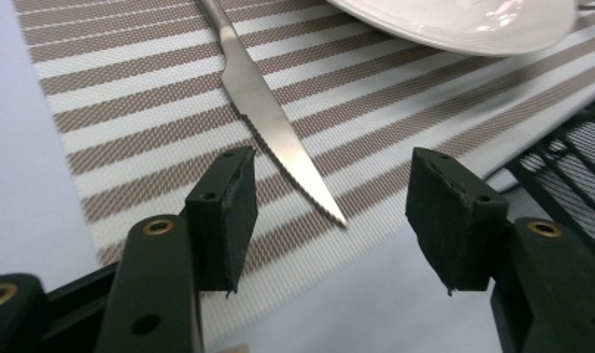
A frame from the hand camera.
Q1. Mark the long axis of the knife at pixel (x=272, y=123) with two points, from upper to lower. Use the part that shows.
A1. (x=197, y=0) and (x=337, y=229)

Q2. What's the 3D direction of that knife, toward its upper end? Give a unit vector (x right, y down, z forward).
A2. (-0.48, -0.80, 0.37)

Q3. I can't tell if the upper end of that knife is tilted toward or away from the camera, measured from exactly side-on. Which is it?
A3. away

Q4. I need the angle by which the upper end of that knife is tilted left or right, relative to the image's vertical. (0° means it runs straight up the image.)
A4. left by 31°

